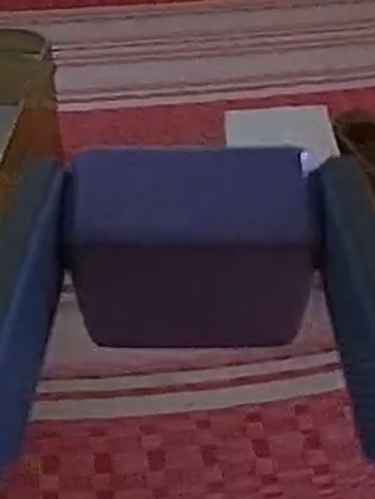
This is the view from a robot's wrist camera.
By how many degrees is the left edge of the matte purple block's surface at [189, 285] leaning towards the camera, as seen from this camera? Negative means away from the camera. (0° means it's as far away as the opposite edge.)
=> -1
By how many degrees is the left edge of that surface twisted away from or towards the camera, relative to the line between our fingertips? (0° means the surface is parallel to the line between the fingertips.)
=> away by 1 degree
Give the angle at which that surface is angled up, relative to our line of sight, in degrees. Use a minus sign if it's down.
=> -55
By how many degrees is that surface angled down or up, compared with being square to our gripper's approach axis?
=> down by 18 degrees
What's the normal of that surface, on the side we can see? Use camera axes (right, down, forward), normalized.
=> (-0.02, 0.80, -0.61)
